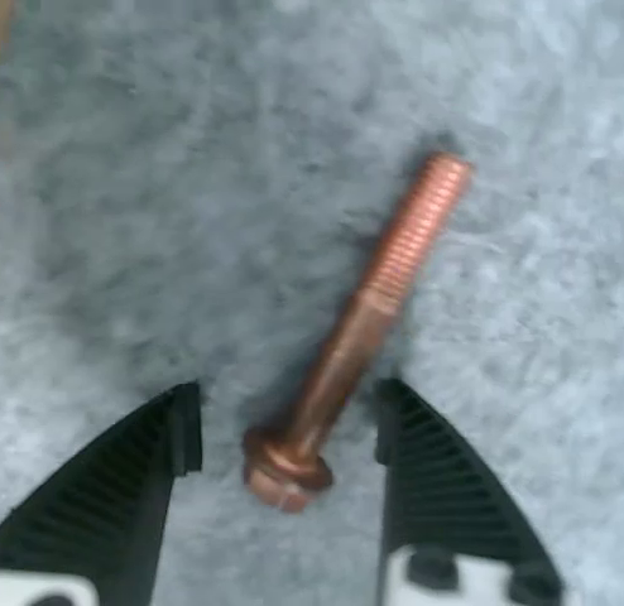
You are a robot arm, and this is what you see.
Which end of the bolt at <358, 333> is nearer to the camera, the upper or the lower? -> the upper end
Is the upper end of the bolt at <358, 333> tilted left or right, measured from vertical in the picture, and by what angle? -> right by 29 degrees
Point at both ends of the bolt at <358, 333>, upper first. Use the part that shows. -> <455, 156> and <264, 502>
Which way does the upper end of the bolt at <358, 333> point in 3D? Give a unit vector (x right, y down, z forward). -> (0.46, -0.88, -0.16)
